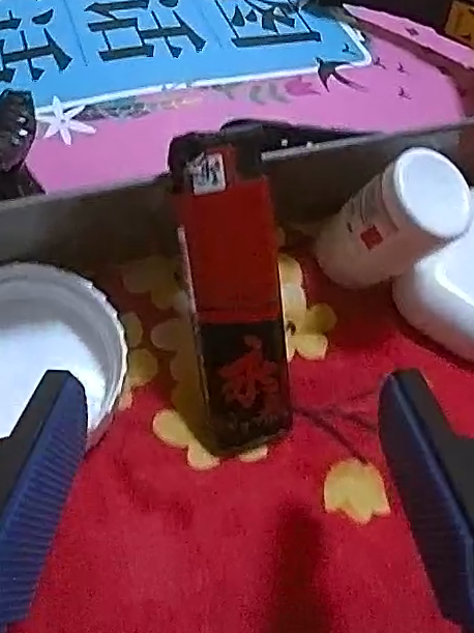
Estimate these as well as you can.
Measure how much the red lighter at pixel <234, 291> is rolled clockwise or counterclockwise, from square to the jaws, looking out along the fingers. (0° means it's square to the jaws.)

6 degrees CCW

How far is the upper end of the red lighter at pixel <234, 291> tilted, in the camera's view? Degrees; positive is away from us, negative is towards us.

-18

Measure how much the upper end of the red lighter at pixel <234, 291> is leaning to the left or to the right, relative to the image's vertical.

6 degrees left

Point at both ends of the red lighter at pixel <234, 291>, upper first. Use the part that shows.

<217, 130> and <251, 452>

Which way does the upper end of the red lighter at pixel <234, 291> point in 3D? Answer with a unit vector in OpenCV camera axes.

(-0.10, -0.94, -0.32)

